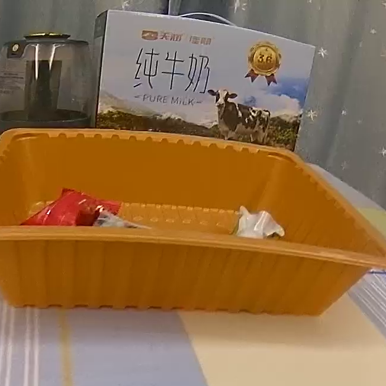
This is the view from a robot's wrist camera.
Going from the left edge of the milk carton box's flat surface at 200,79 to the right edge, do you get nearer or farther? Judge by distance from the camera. Farther.
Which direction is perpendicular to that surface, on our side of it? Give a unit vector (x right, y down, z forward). [0.29, 0.31, -0.91]
